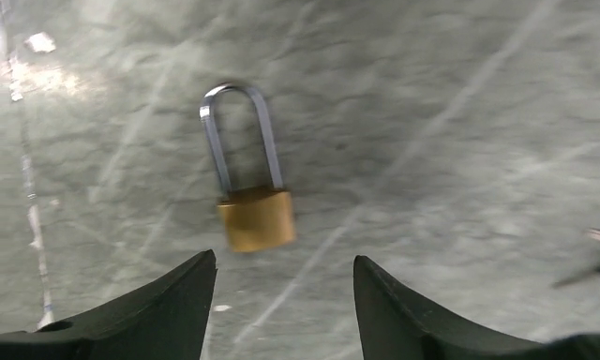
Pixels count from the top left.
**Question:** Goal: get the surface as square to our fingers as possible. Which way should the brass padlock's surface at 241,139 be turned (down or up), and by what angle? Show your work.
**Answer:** Normal (right, down, forward): x=0.20, y=0.49, z=-0.85
Fingers: x=0.01, y=-0.70, z=0.71
Result: Turn it down by 15 deg.

